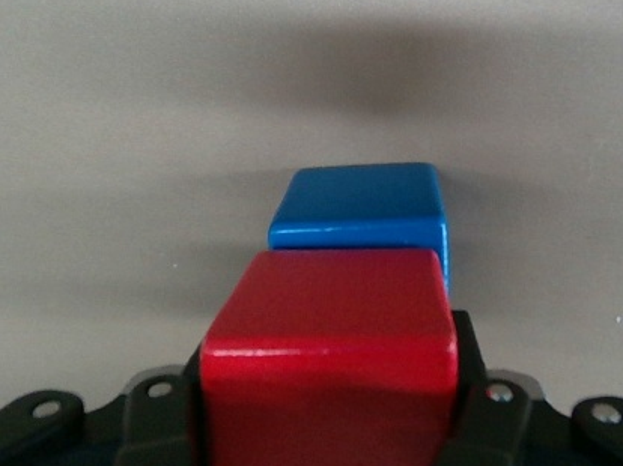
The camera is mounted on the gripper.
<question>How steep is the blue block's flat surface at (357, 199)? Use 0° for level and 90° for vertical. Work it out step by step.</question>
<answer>Normal (right, down, forward): (-0.08, -0.89, -0.44)
Up: (-0.12, 0.43, -0.90)
Result: 88 deg.</answer>
